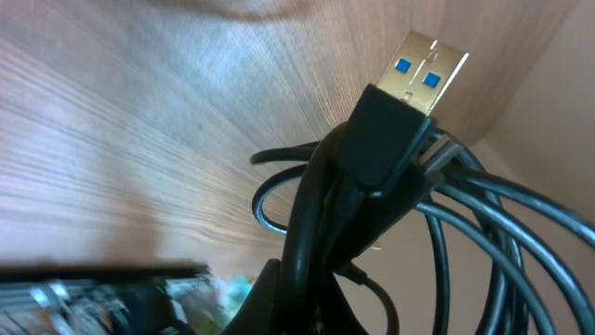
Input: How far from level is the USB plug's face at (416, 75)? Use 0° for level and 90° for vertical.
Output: 83°
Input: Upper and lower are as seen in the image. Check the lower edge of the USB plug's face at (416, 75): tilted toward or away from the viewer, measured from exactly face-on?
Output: Toward the viewer
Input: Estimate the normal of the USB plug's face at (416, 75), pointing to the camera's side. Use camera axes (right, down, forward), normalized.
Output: x=-0.28, y=-0.18, z=-0.94
